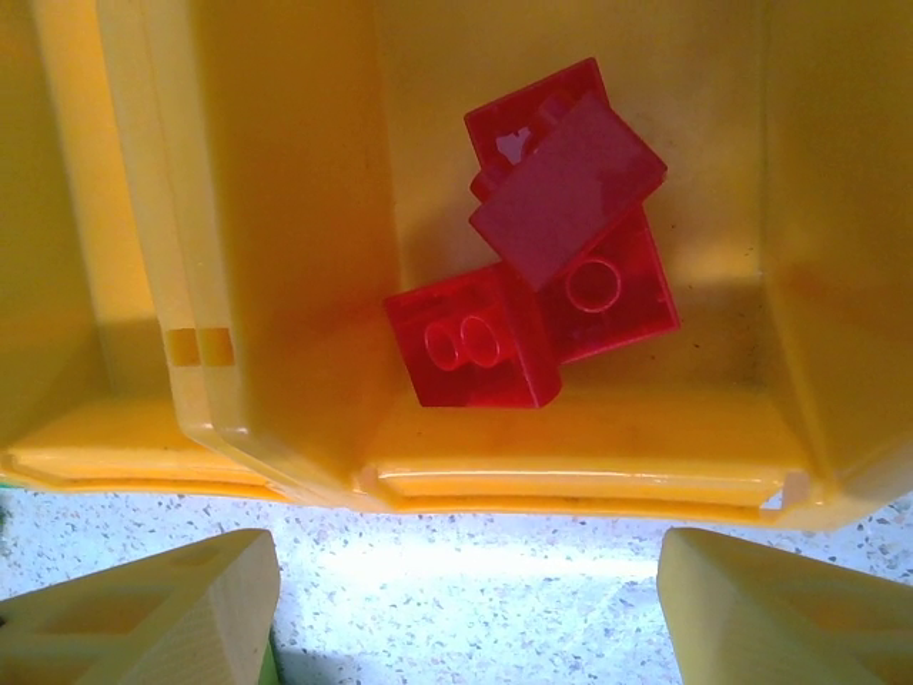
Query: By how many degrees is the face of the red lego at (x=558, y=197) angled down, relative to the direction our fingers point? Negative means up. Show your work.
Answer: Normal (right, down, forward): x=-0.30, y=0.16, z=-0.94
Fingers: x=0.01, y=-0.43, z=0.90
Result: -16
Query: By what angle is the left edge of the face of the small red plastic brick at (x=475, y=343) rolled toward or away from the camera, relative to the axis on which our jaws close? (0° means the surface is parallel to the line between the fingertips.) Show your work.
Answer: Normal (right, down, forward): x=-0.72, y=0.34, z=-0.60
Line between the fingertips: x=1.00, y=-0.01, z=-0.01
Result: 46° away
